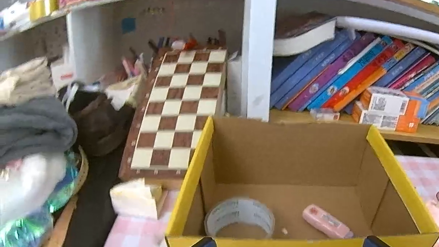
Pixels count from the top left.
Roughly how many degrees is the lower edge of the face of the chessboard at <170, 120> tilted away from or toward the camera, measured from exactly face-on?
36 degrees toward
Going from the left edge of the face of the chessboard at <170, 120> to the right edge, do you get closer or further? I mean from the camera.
closer
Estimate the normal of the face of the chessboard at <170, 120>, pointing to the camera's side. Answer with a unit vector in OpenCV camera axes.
[-0.11, -0.56, -0.82]
